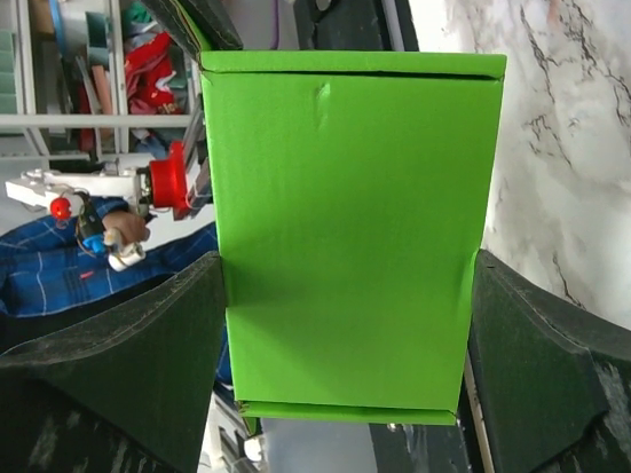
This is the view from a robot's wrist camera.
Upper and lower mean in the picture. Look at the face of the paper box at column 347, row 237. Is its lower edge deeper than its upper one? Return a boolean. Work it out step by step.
Normal (right, down, forward): x=-0.11, y=0.44, z=-0.89
Result: True
